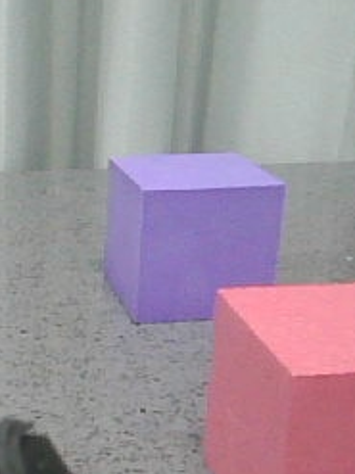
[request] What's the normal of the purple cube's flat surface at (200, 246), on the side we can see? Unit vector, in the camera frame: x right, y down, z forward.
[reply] (0.28, 0.32, -0.91)
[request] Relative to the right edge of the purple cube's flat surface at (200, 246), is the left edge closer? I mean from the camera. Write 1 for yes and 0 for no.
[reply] 1
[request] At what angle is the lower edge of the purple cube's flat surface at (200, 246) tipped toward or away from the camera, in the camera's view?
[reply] Away from the camera by 20 degrees
